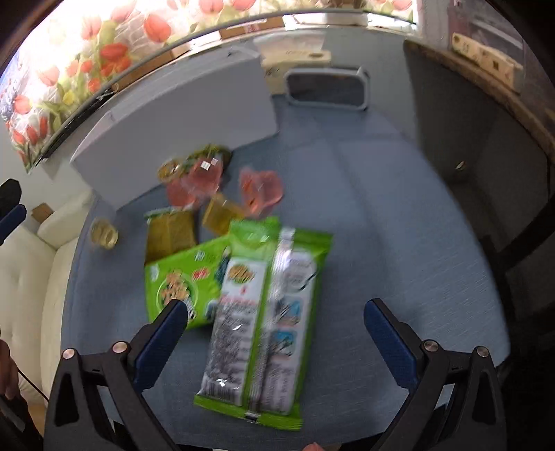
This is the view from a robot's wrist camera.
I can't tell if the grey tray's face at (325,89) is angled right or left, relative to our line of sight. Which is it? Left
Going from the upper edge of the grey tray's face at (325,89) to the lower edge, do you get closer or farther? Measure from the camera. Farther
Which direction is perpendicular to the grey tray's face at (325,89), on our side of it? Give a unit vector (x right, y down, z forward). (-0.39, 0.79, -0.47)
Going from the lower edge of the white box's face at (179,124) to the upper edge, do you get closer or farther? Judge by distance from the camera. Closer
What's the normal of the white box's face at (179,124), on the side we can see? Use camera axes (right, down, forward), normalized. (0.33, 0.75, -0.57)
